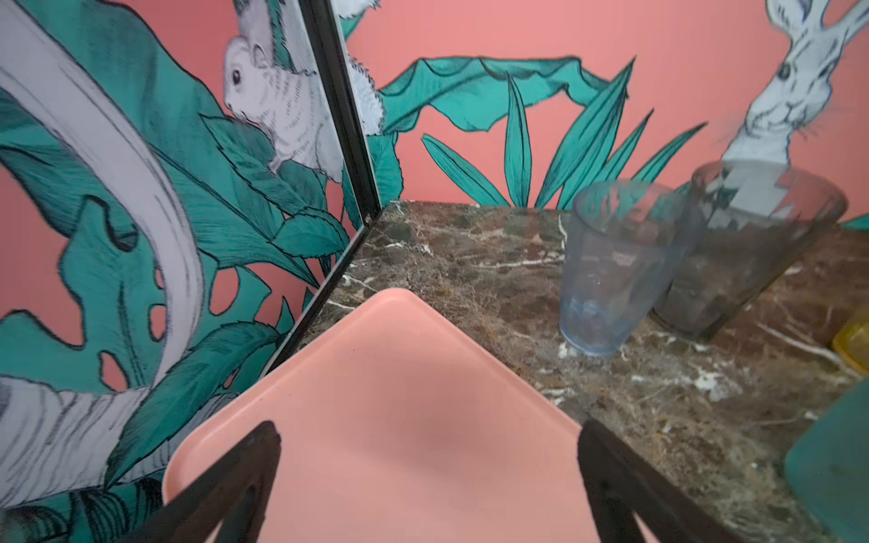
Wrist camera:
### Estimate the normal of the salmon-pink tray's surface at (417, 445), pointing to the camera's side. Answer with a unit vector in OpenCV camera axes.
[-0.09, -0.72, -0.69]

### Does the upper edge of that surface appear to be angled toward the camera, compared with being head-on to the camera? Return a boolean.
false

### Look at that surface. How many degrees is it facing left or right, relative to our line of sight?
left by 8 degrees

